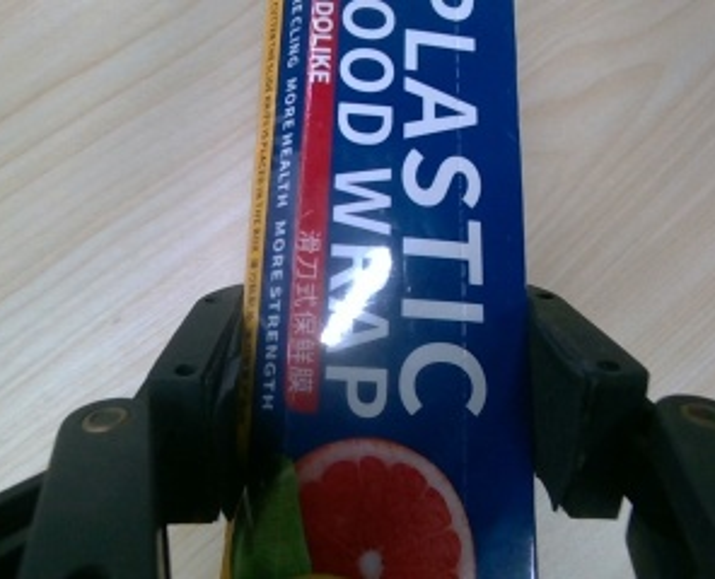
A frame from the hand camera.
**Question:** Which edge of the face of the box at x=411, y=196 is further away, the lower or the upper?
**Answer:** The upper edge

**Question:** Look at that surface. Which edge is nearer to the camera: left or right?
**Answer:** The left edge

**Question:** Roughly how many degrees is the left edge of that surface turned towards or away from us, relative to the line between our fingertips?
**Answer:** 7° towards us

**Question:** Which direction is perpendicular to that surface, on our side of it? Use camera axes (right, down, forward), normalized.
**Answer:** (0.18, -0.33, -0.93)

